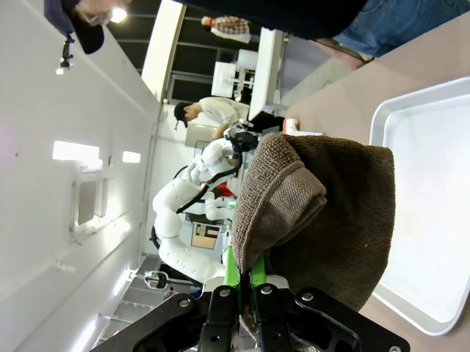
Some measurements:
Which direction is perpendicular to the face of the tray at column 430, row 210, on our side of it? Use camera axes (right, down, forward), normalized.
[-0.98, -0.14, -0.12]

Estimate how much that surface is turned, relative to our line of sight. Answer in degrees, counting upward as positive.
6

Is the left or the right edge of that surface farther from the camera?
Left

